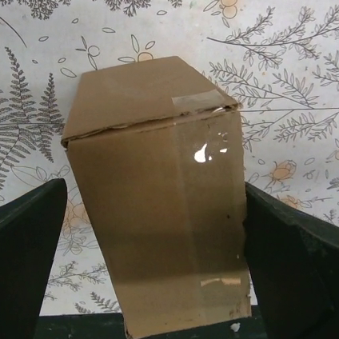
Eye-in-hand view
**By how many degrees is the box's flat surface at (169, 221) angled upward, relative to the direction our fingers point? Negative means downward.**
28

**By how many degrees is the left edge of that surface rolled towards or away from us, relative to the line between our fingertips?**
Towards by 9°

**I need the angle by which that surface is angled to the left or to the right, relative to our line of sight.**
Right by 13°

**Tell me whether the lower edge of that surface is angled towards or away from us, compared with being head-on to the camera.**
Away

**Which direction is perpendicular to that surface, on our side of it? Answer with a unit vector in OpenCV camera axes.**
x=0.19, y=0.44, z=-0.88

